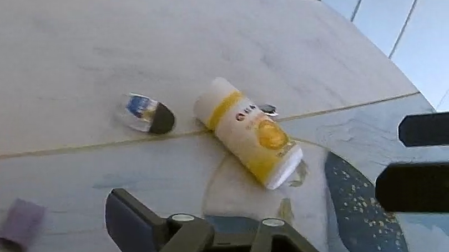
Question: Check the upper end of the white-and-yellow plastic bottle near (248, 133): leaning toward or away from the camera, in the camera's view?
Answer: Away from the camera.

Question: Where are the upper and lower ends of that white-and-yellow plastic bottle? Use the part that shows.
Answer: (205, 90) and (289, 177)

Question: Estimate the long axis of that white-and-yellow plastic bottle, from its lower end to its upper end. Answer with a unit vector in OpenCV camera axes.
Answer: x=-0.68, y=-0.66, z=0.31

